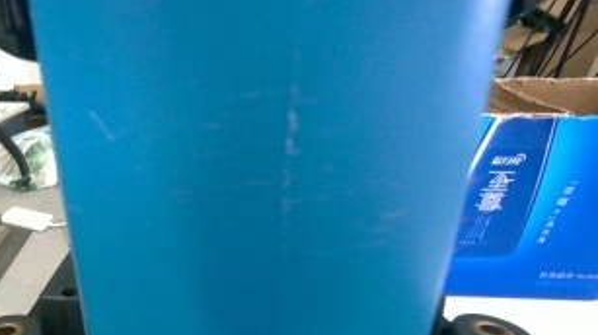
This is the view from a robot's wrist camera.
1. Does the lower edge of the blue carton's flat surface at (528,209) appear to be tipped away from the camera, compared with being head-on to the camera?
Yes
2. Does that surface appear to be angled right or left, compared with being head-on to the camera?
Right
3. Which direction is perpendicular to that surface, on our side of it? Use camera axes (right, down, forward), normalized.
(0.13, 0.42, -0.90)
